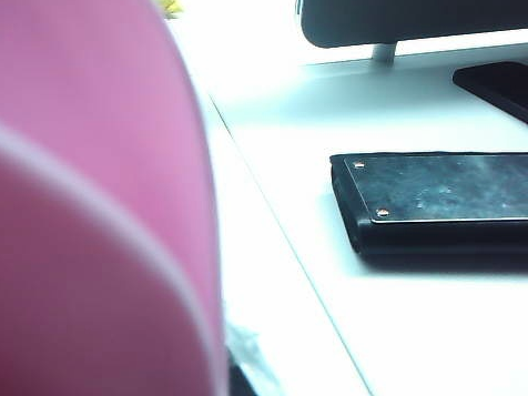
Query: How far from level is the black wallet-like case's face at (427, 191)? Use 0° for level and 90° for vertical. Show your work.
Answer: Normal (right, down, forward): [0.06, -0.77, -0.64]
Up: [0.06, -0.79, -0.61]
Result: 2 degrees.
